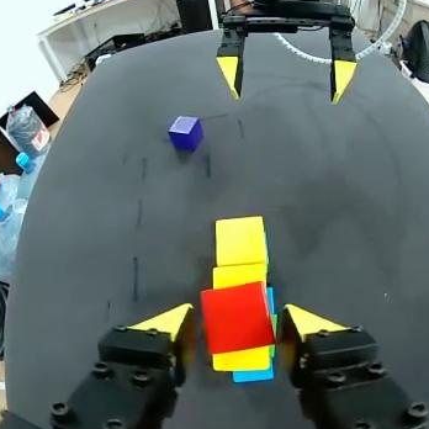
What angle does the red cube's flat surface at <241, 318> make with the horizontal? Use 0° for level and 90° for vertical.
8 degrees

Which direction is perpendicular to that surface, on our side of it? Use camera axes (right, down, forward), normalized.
[-0.23, -0.36, -0.90]

